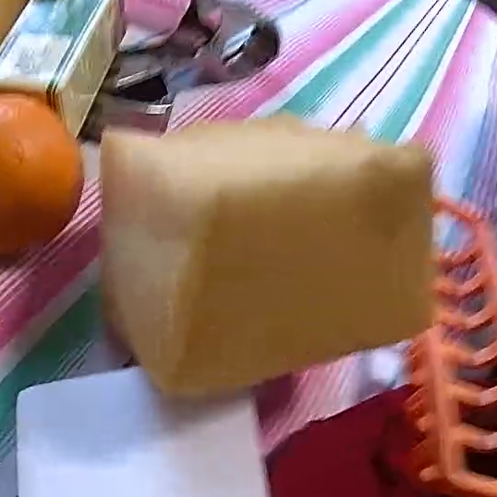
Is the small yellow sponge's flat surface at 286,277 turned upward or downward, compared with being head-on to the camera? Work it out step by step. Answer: Normal (right, down, forward): (0.43, 0.23, -0.88)
Result: downward
